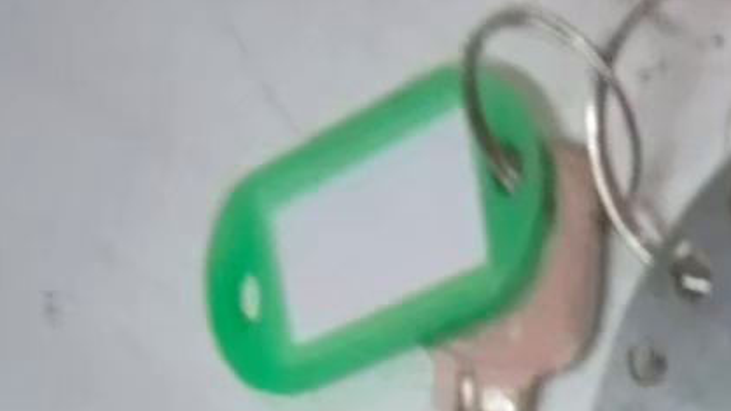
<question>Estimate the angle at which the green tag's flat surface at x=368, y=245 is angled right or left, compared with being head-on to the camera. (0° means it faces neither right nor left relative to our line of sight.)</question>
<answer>47° left.</answer>
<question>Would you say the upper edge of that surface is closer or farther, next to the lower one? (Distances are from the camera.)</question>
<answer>Farther.</answer>
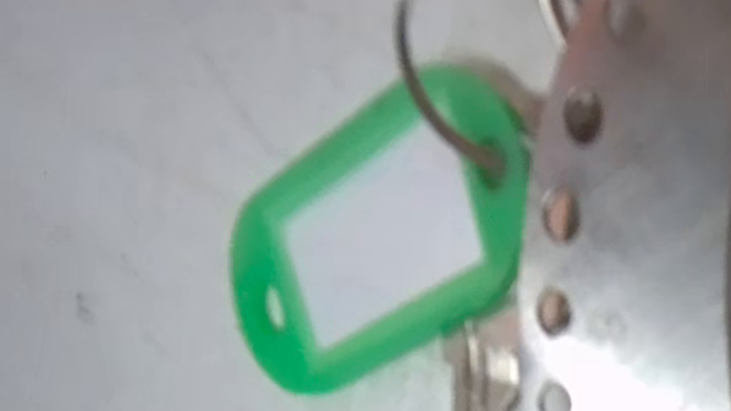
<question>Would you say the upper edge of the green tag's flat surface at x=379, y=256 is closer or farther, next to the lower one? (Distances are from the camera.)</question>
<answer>Farther.</answer>
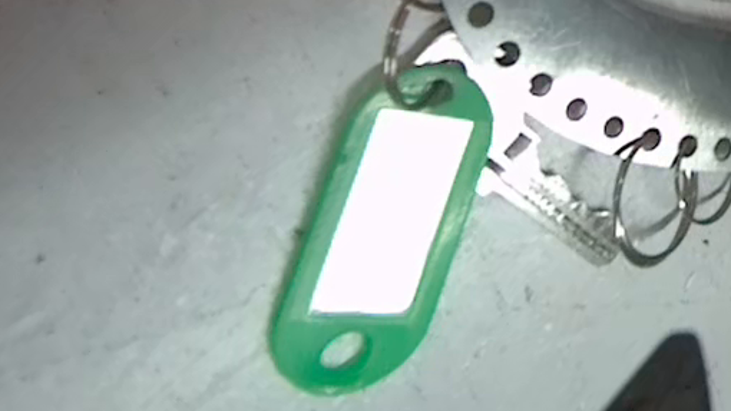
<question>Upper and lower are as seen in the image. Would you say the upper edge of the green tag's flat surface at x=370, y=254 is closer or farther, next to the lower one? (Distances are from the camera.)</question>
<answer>Closer.</answer>
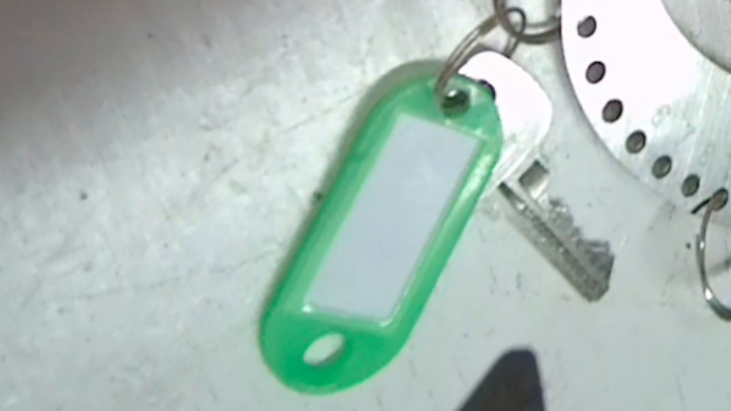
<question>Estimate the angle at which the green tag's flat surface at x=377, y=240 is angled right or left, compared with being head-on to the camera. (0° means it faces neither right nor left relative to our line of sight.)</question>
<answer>15° right.</answer>
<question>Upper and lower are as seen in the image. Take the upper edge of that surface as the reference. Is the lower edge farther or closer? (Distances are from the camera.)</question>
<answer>Farther.</answer>
